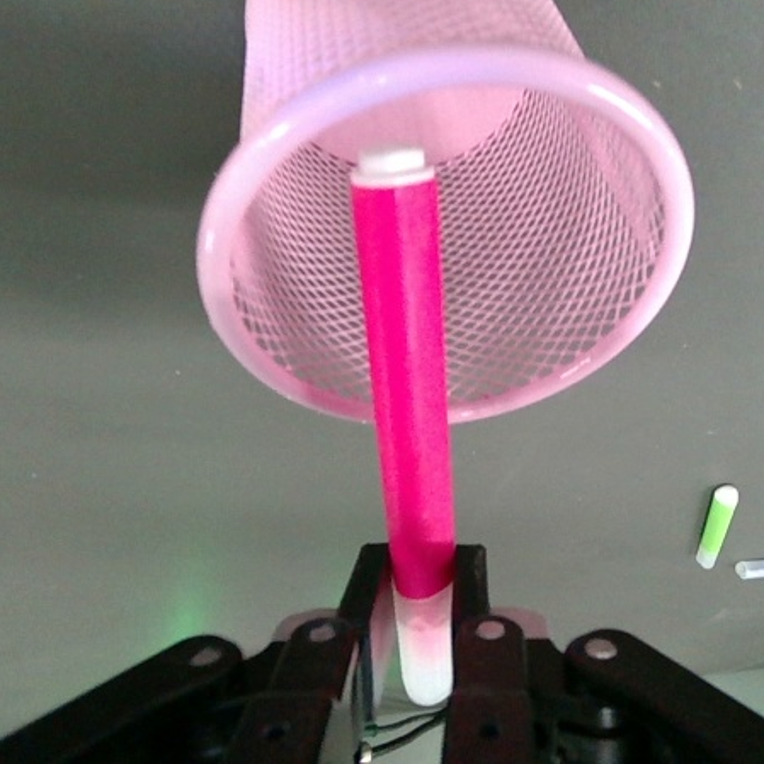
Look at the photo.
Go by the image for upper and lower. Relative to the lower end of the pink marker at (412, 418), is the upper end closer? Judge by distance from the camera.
yes
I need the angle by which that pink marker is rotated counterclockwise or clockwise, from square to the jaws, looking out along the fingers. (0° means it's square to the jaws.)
0 degrees
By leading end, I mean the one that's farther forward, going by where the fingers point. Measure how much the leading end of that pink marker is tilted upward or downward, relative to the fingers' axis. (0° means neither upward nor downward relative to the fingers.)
68 degrees downward
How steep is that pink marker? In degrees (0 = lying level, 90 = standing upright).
24 degrees
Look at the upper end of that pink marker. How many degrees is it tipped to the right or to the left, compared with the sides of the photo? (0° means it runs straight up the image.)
3 degrees to the left
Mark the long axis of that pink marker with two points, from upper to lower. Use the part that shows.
(397, 148) and (430, 704)
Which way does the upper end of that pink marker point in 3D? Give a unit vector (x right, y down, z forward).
(-0.07, -0.88, -0.48)
